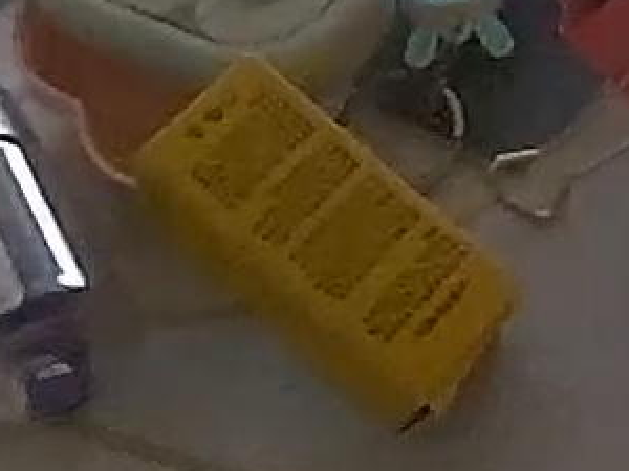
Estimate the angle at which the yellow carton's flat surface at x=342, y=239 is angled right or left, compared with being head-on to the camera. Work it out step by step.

Normal (right, down, forward): x=0.09, y=-0.27, z=-0.96
Result: 6° right

